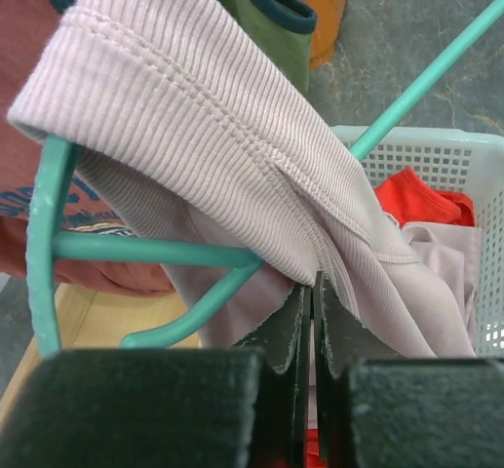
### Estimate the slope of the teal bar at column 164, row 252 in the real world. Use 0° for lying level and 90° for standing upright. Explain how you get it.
Ends: right column 258, row 260; left column 53, row 243
Axis, left to right (right, down, forward): [0.83, 0.11, 0.54]
Up: [-0.35, -0.44, -0.83]
Result: 52°

